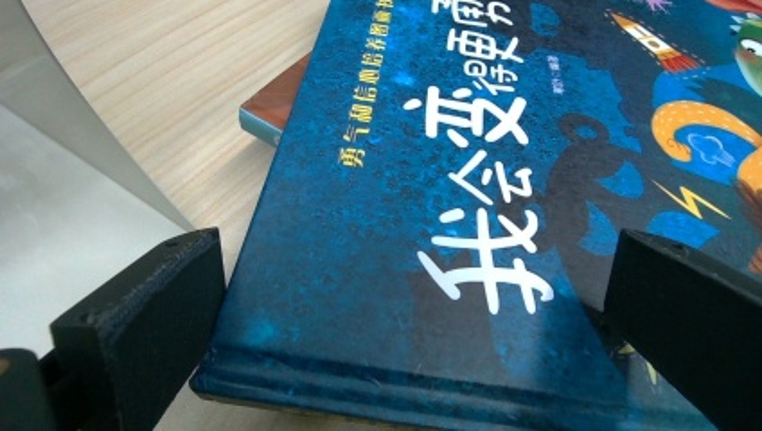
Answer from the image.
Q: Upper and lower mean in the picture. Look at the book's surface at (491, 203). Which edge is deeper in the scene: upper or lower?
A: The upper edge
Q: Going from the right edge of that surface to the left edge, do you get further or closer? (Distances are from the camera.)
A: Closer
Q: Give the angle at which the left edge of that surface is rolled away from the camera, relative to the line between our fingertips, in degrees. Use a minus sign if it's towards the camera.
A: -6
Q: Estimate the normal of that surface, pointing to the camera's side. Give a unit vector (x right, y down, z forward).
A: (0.10, -0.52, -0.85)
